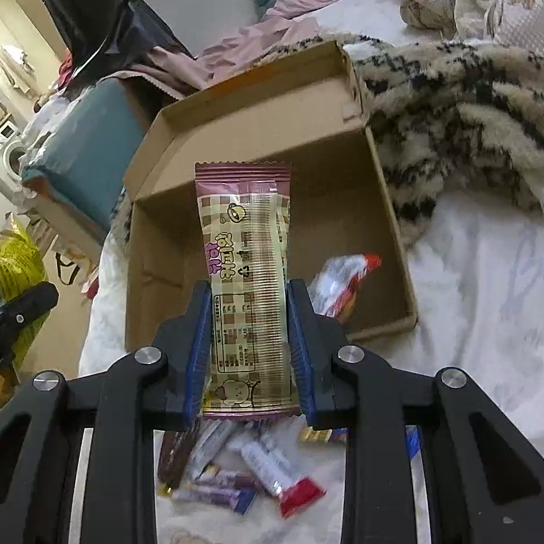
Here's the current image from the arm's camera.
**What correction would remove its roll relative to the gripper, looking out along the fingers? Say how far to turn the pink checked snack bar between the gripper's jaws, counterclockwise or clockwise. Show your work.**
Ends: upper (241, 161); lower (250, 415)
Axis, lower to upper (right, down, forward): [-0.05, -0.99, 0.10]
Fingers: [-0.06, -0.44, 0.89]
Result: Turn it clockwise by 2°

